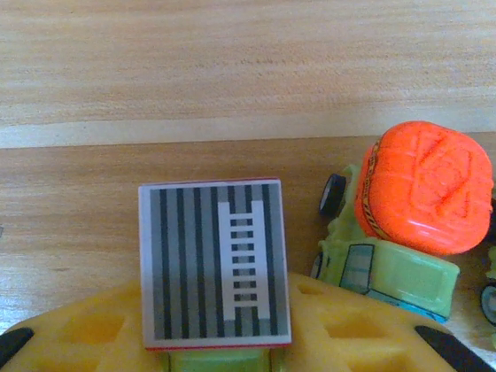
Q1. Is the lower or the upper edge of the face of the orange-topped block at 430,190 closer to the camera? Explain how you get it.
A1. Normal (right, down, forward): (0.03, -0.31, -0.95)
Result: Lower.

